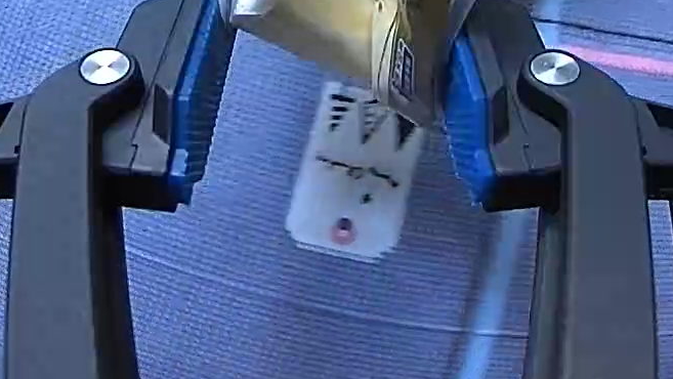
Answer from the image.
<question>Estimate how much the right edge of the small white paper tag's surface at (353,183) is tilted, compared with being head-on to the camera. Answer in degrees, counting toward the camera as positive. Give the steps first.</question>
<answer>Normal (right, down, forward): [0.07, 0.01, -1.00]
Result: -6</answer>
